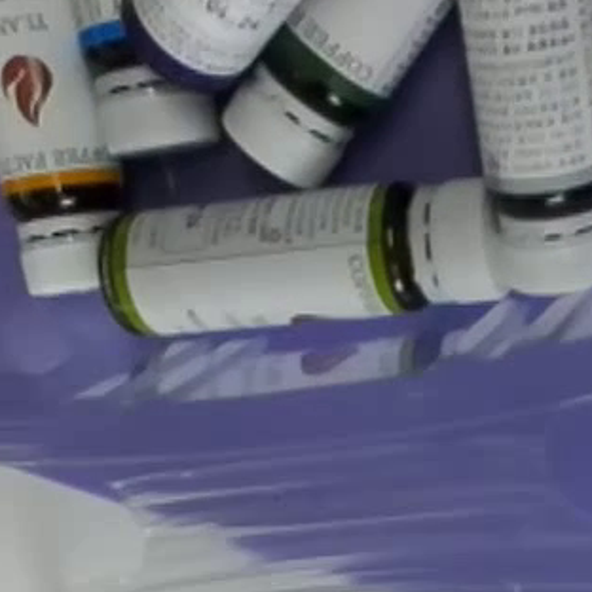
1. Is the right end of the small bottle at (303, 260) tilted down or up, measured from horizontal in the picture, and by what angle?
6 degrees up.
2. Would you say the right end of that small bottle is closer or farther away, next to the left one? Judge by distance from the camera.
Closer.
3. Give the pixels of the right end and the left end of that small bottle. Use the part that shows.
(500, 239) and (100, 282)
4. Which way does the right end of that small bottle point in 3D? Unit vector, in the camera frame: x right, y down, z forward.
(0.91, -0.10, -0.41)
